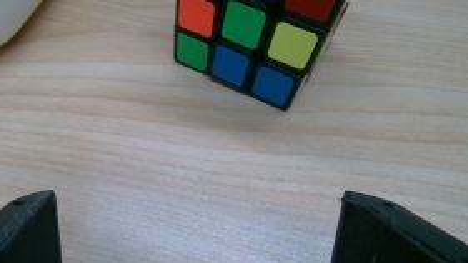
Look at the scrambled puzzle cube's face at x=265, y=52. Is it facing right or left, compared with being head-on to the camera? left
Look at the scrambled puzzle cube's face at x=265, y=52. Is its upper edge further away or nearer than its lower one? nearer
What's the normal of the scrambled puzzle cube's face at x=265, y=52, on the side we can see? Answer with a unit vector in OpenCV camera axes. x=-0.40, y=0.63, z=-0.66
